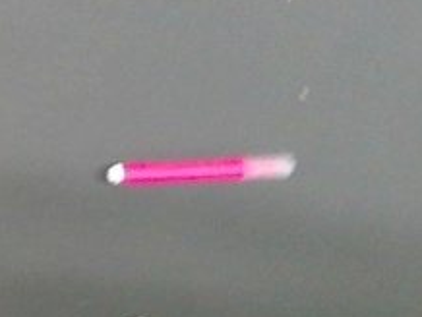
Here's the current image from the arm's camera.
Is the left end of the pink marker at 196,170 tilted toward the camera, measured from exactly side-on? yes
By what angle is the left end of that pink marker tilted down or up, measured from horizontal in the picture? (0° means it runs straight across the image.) 3 degrees down
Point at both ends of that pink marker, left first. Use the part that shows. 105,175 and 295,165
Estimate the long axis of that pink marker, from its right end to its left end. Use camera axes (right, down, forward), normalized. [-0.93, 0.05, -0.35]
